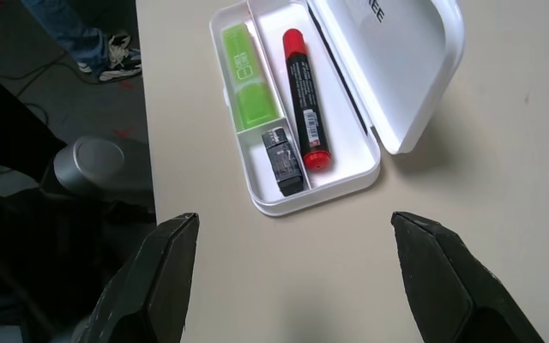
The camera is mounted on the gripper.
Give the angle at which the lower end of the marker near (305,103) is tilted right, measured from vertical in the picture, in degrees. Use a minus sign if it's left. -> 10
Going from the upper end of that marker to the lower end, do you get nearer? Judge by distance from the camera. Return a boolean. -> true
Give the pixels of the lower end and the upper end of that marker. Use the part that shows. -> (317,170) and (292,29)
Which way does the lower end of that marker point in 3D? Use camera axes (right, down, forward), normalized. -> x=0.10, y=0.87, z=-0.48
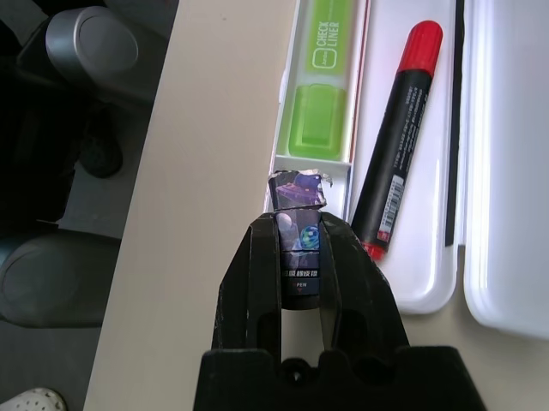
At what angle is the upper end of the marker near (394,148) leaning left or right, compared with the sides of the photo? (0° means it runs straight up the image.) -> 16° right
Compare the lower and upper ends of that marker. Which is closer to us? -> lower
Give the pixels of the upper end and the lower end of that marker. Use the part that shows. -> (430,21) and (363,256)
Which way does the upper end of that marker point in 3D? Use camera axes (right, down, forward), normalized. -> x=0.32, y=-0.94, z=0.16
